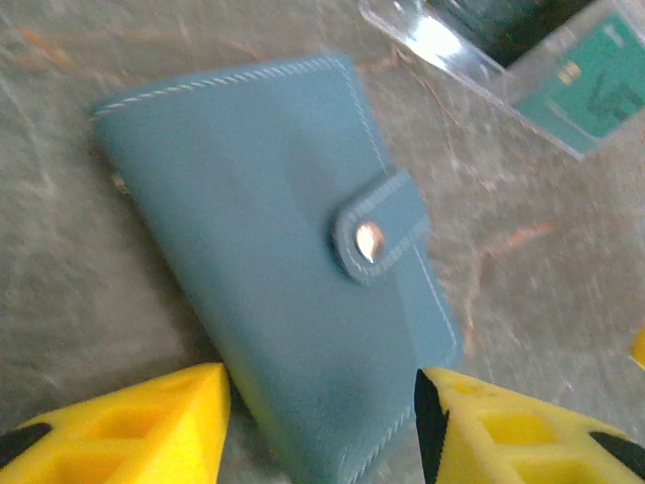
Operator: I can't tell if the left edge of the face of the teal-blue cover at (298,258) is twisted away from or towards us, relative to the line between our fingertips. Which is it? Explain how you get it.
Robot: Normal (right, down, forward): (0.60, -0.14, -0.79)
Line between the fingertips: (1.00, -0.02, -0.01)
Result: Towards.
